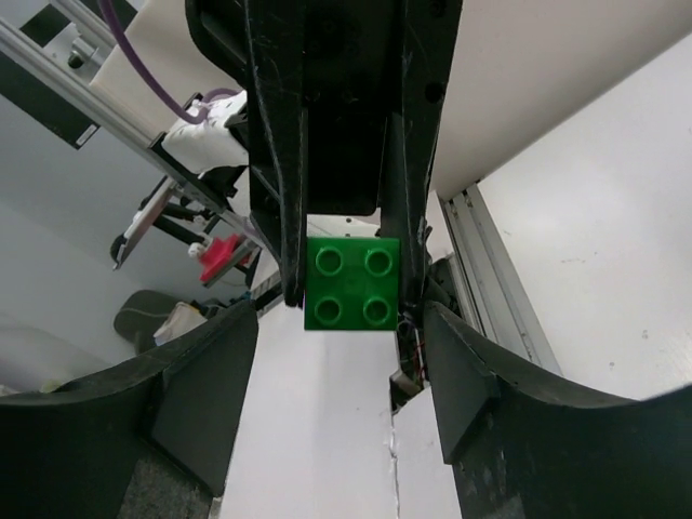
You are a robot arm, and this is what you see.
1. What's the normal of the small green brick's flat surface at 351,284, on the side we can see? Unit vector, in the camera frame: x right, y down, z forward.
x=0.02, y=0.08, z=-1.00
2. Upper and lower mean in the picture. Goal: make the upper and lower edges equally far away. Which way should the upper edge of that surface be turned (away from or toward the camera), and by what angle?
turn it 8 degrees away from the camera
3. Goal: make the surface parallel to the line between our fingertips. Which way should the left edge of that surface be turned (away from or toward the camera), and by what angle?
turn it 3 degrees away from the camera
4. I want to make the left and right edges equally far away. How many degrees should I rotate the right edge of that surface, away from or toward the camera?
turn it 2 degrees toward the camera
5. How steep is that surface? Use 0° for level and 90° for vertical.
67 degrees
